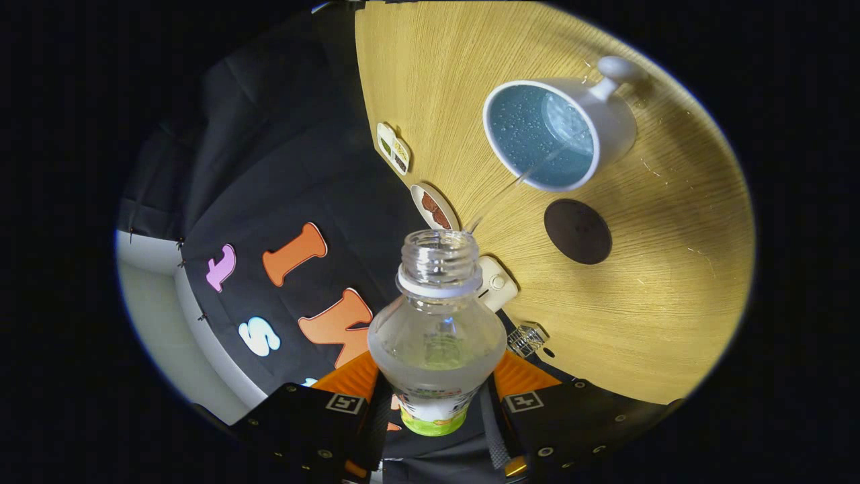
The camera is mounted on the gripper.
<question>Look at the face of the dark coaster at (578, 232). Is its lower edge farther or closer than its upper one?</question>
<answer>Farther</answer>
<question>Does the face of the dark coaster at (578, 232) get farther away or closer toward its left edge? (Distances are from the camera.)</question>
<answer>Farther away</answer>
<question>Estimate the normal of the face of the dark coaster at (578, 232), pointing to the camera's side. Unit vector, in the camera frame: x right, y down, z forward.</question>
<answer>(-0.81, 0.54, -0.24)</answer>
